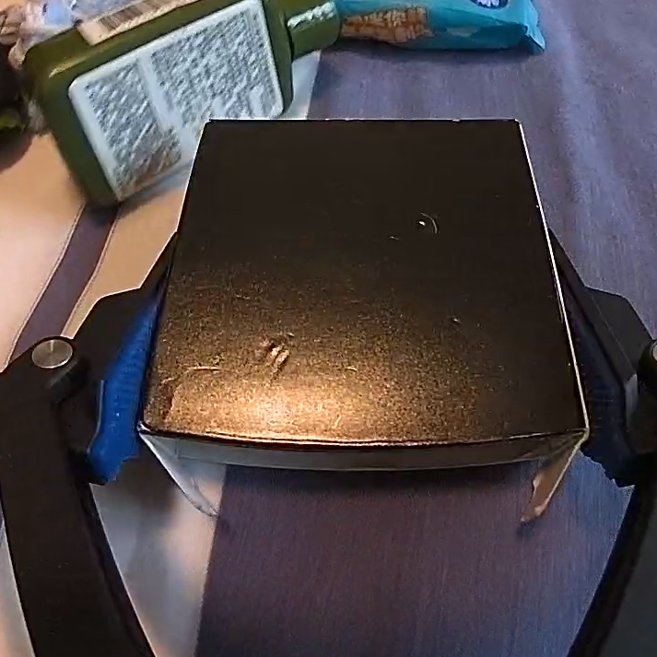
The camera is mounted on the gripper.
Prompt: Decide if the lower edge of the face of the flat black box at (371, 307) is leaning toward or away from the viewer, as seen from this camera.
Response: Toward

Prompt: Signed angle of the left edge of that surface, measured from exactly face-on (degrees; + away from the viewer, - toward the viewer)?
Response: 0

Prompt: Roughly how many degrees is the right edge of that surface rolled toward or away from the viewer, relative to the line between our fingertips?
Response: Toward by 1 degree

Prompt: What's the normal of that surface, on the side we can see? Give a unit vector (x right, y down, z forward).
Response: x=-0.06, y=-0.45, z=-0.89

